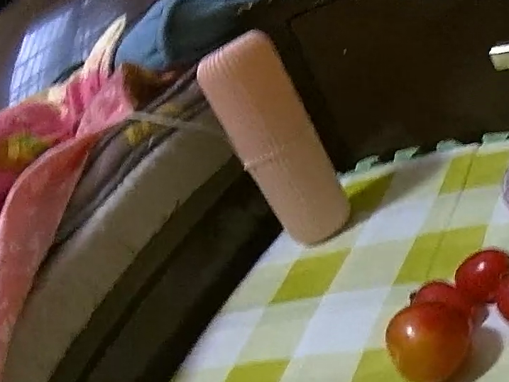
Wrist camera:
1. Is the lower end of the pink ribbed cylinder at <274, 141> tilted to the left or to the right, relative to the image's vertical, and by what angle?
right by 31°
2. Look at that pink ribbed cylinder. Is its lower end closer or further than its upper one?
further
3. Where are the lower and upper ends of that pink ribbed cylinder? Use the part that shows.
<332, 238> and <219, 47>
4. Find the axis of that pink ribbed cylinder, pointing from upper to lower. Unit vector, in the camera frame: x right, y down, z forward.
(0.54, 0.79, 0.28)
